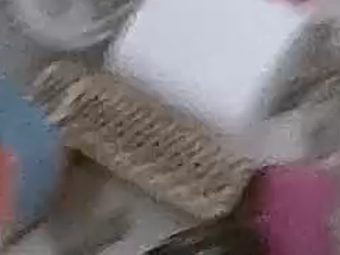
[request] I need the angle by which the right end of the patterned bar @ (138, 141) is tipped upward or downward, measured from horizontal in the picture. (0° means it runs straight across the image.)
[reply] Downward by 32 deg
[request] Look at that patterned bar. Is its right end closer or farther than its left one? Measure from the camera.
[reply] Closer
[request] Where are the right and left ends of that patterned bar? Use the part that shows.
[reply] (240, 203) and (38, 76)
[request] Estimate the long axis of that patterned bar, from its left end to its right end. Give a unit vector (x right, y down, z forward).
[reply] [0.72, 0.42, -0.55]
